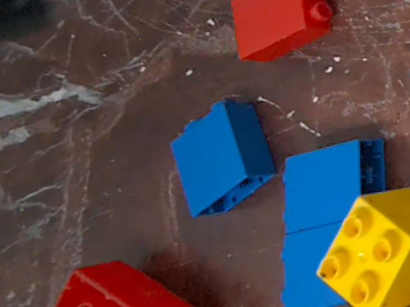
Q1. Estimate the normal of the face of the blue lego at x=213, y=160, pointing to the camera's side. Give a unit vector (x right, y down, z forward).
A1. [-0.78, -0.03, -0.62]

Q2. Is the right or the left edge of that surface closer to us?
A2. right

